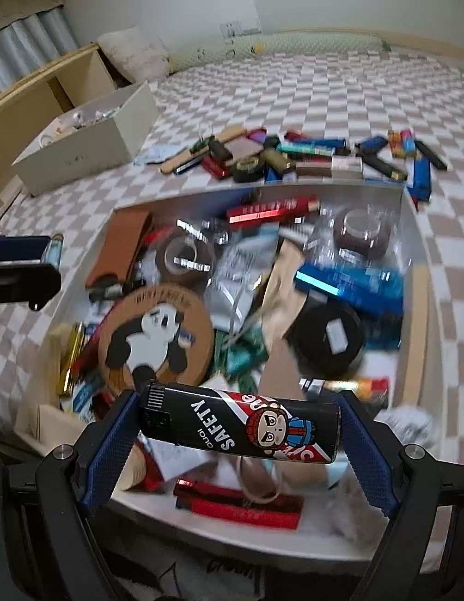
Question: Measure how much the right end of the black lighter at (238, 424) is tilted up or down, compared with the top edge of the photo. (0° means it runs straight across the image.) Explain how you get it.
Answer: Ends: right (339, 436); left (138, 403)
Result: Down by 9°.

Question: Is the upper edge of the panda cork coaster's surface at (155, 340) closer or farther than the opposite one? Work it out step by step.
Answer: Normal (right, down, forward): [-0.17, -0.43, -0.89]
Result: Farther.

